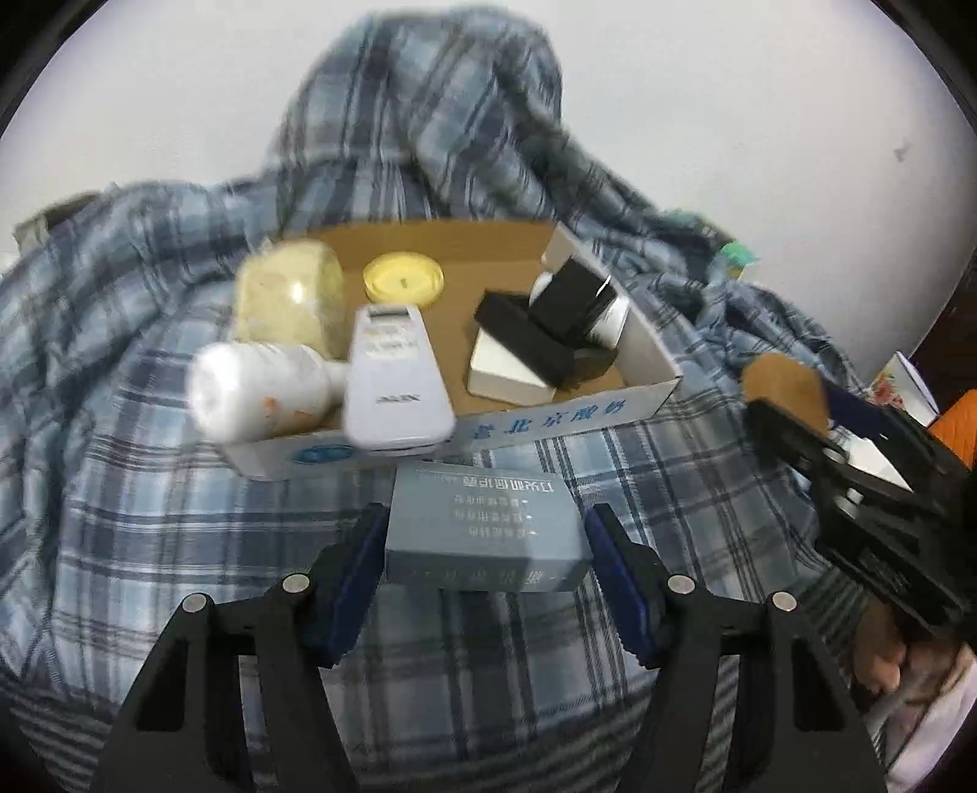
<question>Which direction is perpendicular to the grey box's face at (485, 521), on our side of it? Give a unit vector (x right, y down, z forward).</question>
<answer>[0.14, -0.90, -0.42]</answer>
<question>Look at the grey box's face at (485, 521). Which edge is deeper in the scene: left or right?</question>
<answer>the right edge</answer>
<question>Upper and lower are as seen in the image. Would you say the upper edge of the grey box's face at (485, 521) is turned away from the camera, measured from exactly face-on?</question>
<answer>yes</answer>
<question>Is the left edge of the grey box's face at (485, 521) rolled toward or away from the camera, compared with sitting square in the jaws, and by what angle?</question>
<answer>toward the camera by 8°</answer>
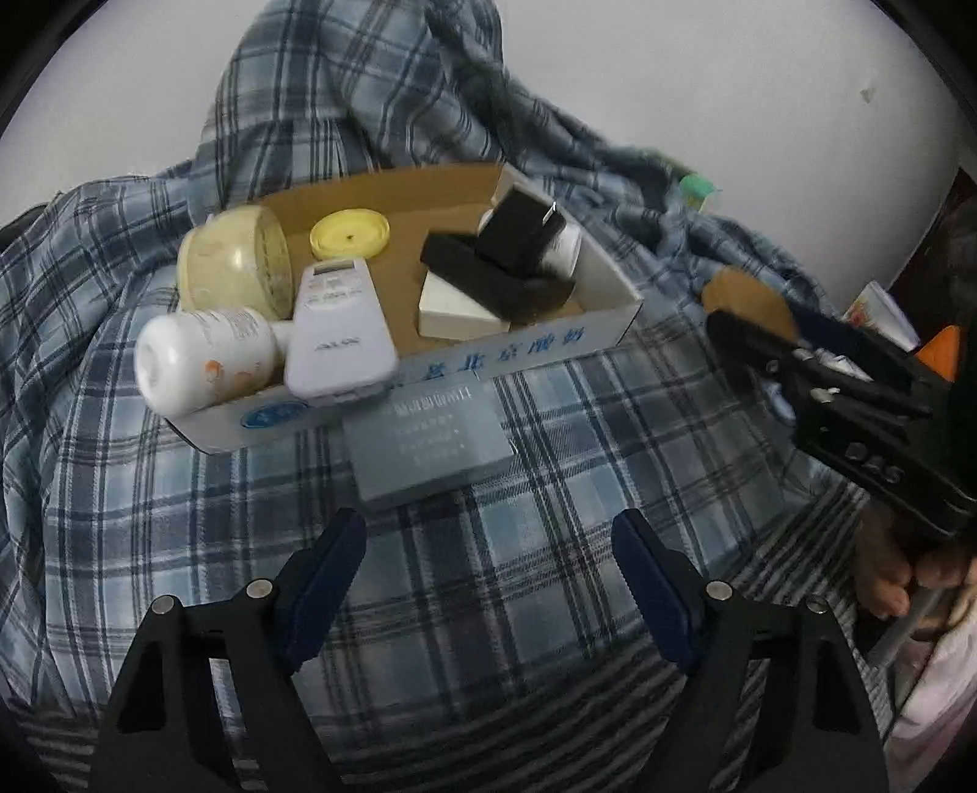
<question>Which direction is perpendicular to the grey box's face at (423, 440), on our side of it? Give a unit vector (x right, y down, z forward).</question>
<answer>[0.14, -0.53, -0.83]</answer>
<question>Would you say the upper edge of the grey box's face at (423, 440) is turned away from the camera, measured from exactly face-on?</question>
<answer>yes</answer>
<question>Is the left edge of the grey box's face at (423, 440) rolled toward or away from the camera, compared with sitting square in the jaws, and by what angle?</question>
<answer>toward the camera by 7°</answer>
